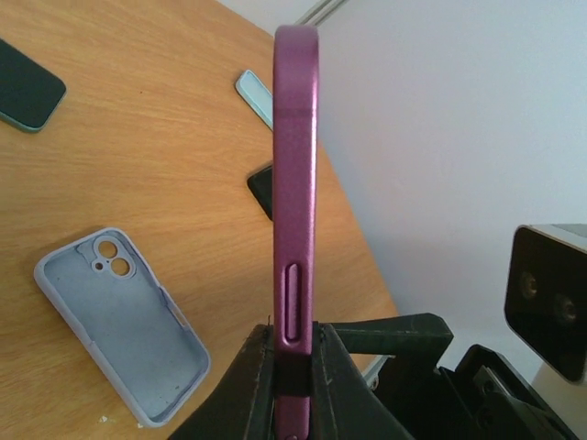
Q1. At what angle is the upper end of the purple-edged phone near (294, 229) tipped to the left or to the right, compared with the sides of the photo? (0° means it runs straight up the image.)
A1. 1° right

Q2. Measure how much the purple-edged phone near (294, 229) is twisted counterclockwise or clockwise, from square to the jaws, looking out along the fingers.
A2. 0°

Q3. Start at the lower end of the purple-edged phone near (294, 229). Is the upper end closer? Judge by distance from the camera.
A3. yes

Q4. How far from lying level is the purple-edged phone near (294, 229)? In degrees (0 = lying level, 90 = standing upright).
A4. 33°

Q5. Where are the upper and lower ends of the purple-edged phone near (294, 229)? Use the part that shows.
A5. (296, 26) and (291, 439)

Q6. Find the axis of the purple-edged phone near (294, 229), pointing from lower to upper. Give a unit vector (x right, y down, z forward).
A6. [0.01, -0.97, -0.24]

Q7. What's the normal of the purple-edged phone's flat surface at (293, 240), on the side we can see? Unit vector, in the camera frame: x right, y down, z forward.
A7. [-0.03, 0.25, -0.97]

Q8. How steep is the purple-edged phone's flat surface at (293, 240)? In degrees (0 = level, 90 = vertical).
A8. 69°

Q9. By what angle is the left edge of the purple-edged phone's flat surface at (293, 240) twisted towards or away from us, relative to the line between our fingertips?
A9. 1° away

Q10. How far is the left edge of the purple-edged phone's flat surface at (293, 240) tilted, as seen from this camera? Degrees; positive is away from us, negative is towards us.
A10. 2

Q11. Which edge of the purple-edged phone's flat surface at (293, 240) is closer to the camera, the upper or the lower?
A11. upper

